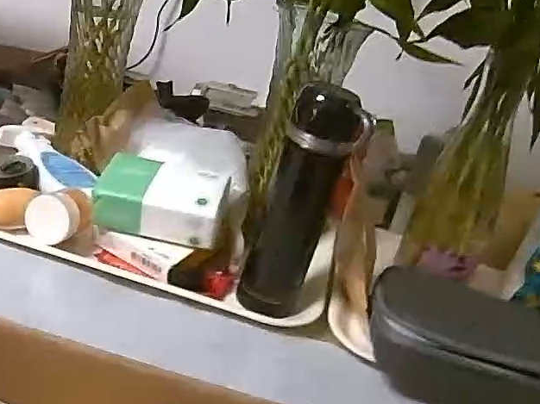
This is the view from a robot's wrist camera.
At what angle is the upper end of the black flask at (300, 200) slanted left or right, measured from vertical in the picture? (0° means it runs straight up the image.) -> Right by 19°.
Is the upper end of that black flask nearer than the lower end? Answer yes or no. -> Yes.
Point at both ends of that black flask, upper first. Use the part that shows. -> (339, 86) and (260, 314)
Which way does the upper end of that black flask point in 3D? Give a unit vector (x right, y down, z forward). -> (0.28, -0.87, -0.42)
